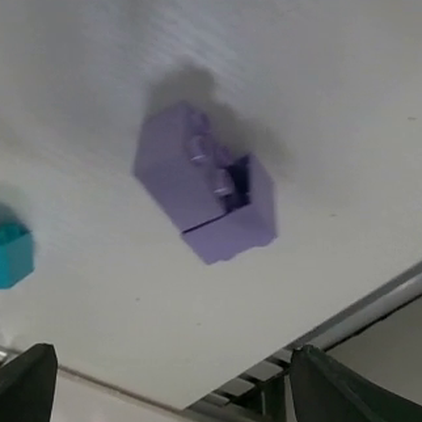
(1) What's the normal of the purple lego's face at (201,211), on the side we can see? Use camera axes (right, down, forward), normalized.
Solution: (0.00, 0.63, -0.78)
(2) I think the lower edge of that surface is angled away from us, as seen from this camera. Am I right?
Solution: Yes.
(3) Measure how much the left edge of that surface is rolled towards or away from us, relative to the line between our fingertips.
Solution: 3 degrees away.
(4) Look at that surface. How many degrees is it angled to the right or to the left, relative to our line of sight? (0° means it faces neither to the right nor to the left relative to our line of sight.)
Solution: 1 degree left.
